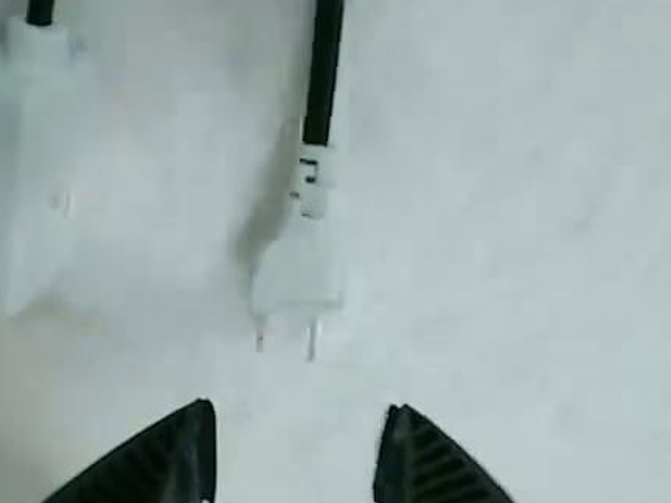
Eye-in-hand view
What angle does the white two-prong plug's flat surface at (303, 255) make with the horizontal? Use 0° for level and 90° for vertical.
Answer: 2°
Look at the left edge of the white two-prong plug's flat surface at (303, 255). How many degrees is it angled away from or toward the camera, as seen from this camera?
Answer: 3° away
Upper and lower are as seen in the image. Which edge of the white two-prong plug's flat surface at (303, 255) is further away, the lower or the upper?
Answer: lower
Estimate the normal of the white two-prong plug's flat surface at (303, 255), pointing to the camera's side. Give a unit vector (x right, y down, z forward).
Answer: [0.00, 0.50, -0.86]
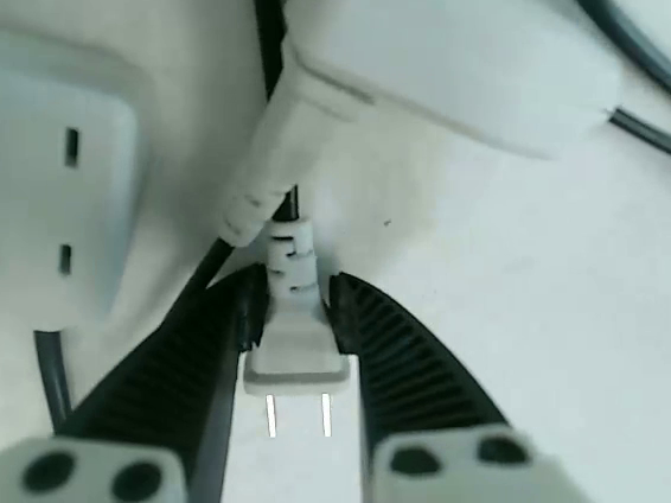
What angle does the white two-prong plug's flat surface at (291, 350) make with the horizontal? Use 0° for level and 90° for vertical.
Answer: 34°
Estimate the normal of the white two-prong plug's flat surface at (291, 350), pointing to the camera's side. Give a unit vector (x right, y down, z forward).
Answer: [0.03, -0.09, -1.00]
